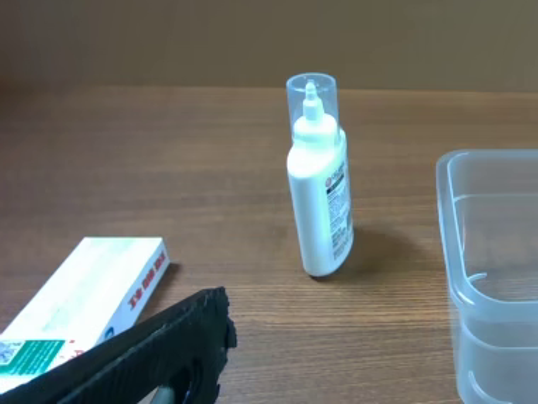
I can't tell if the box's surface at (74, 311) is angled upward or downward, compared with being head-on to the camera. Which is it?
up
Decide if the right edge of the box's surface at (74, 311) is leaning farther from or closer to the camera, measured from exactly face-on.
closer
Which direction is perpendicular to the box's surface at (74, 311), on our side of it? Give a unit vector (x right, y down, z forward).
[-0.08, -0.84, -0.54]
